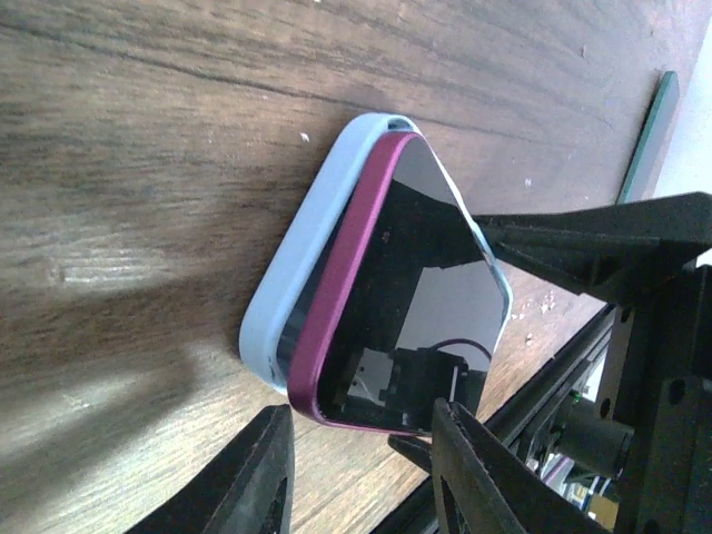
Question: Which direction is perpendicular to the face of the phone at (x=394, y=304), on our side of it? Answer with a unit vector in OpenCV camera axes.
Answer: (0.79, 0.16, -0.59)

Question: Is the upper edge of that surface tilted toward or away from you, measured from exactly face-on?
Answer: Toward

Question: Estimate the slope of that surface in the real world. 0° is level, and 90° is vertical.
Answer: 8 degrees

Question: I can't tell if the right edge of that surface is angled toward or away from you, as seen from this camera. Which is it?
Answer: Away

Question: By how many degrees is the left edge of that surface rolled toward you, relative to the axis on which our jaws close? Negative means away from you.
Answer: 53

